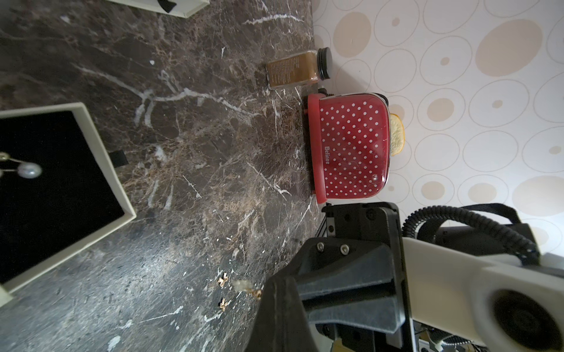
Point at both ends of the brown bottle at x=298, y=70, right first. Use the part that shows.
x=332, y=62 and x=267, y=77
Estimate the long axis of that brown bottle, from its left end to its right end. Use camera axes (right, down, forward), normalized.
(0.91, 0.01, -0.42)
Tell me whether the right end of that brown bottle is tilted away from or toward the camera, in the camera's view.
toward
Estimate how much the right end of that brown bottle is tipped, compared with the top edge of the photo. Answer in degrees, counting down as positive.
-13
